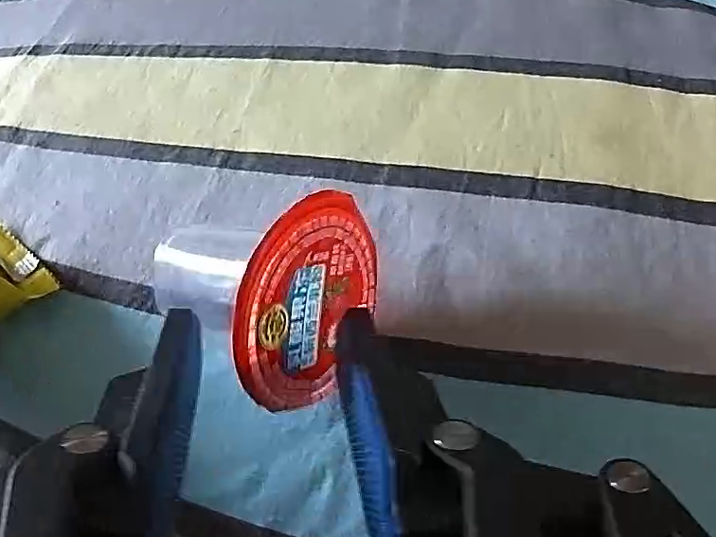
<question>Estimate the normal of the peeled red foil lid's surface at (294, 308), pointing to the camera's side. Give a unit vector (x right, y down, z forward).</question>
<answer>(0.75, 0.10, -0.66)</answer>
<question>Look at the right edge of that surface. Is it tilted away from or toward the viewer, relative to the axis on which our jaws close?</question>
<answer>away</answer>
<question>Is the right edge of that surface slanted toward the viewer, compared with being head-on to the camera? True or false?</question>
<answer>false</answer>
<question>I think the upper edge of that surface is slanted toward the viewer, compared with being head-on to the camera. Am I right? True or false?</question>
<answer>true</answer>
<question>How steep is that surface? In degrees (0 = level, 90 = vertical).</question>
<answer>64 deg</answer>
